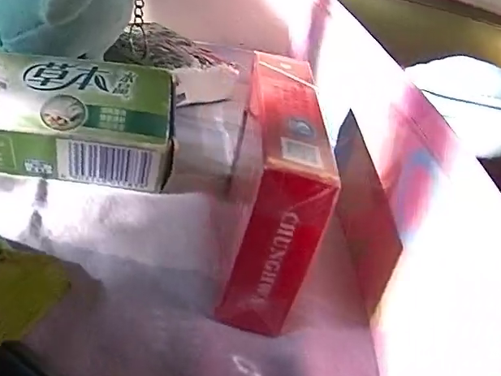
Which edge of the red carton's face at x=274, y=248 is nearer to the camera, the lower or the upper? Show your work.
Normal (right, down, forward): (-0.02, 0.49, -0.87)
Result: Upper
